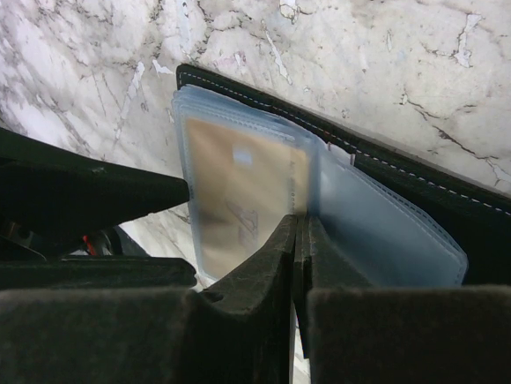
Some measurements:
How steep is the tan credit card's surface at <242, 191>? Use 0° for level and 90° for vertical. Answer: 13°
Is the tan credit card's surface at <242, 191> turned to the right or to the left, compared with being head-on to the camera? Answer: to the left
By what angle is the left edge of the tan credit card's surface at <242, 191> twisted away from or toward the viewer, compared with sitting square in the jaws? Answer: 28° away from the viewer
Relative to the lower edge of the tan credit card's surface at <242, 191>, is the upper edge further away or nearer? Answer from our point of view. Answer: nearer
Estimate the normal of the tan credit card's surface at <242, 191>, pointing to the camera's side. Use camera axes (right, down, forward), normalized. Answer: x=-0.58, y=0.45, z=-0.68
